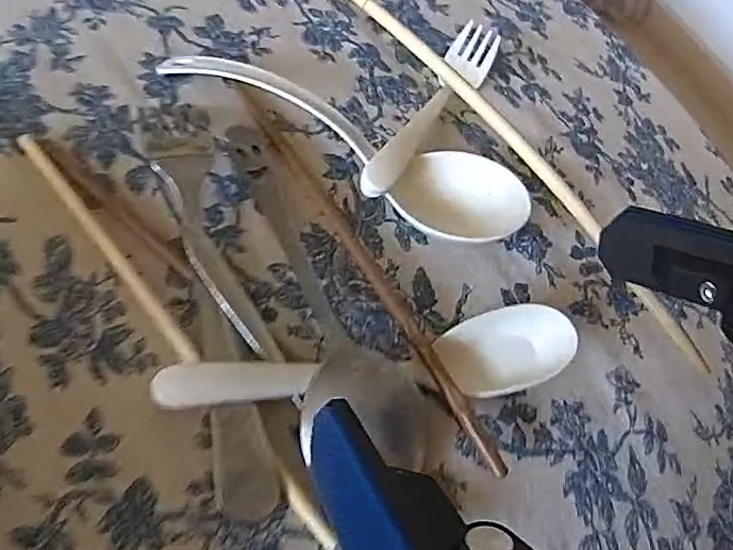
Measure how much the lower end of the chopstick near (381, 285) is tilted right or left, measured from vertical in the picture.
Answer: 34 deg right
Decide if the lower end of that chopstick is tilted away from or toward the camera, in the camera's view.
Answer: Toward
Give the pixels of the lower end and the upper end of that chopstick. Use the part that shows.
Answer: (503, 477) and (245, 99)
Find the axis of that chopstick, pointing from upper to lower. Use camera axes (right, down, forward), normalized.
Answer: [0.54, 0.77, -0.34]
